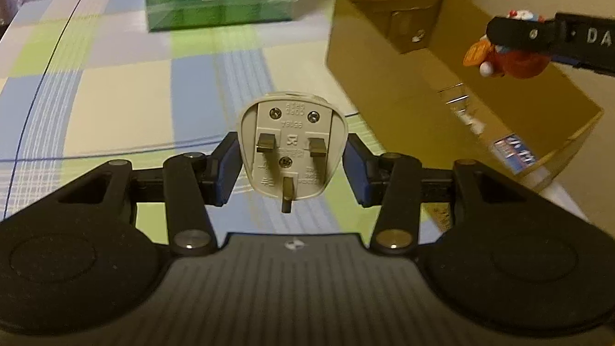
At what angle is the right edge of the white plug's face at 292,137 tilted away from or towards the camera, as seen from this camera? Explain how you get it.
Normal (right, down, forward): [0.04, 0.16, -0.99]
Result: 0 degrees

